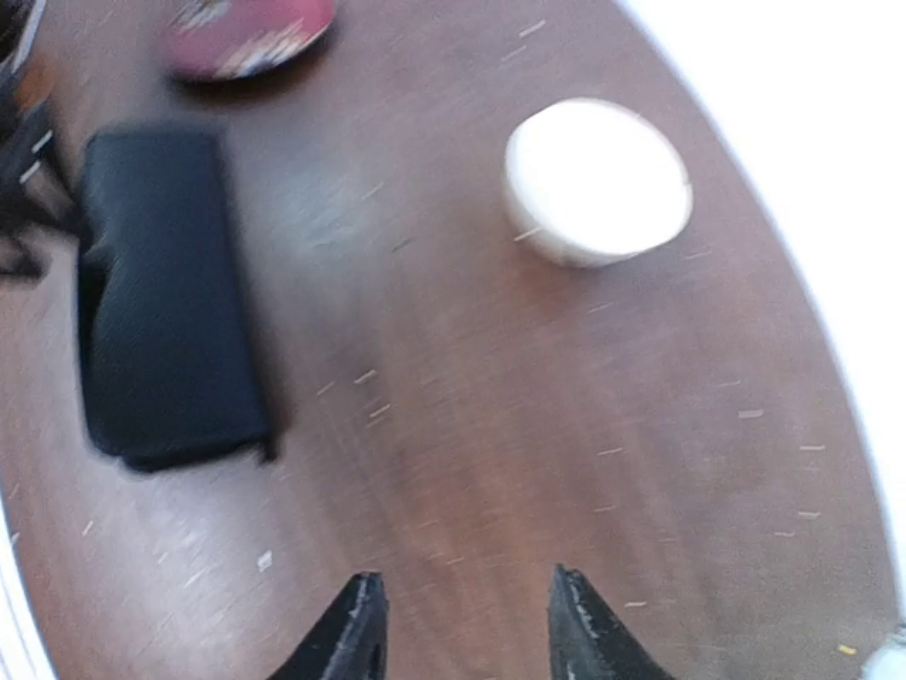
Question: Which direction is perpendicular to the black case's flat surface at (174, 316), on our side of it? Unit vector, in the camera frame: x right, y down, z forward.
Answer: x=0.51, y=-0.34, z=-0.79

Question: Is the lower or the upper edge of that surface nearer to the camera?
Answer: lower

